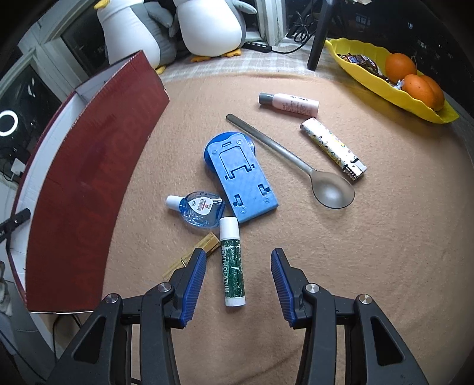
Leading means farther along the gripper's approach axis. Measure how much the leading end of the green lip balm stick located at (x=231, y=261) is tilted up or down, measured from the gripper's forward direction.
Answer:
54° up
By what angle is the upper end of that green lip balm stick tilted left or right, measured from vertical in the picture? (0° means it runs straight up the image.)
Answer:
4° left
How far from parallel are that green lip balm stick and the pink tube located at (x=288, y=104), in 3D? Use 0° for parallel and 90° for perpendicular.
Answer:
60°
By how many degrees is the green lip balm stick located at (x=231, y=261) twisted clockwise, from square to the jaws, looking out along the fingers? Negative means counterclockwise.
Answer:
-6
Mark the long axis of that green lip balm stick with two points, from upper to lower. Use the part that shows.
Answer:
(x=228, y=216) and (x=235, y=307)
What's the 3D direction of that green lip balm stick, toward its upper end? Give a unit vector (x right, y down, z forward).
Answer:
[-0.08, -0.90, 0.43]
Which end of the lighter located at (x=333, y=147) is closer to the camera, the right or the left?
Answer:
the right end
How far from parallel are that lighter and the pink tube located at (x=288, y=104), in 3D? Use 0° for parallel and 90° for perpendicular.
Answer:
33°
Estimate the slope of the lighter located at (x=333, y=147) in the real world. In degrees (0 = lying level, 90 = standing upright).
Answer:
0°
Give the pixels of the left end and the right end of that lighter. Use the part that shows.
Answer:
(x=303, y=120) and (x=361, y=176)
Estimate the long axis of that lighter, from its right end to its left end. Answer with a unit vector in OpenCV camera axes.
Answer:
[-0.53, -0.74, 0.42]
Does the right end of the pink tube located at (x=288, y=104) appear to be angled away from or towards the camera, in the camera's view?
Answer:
towards the camera
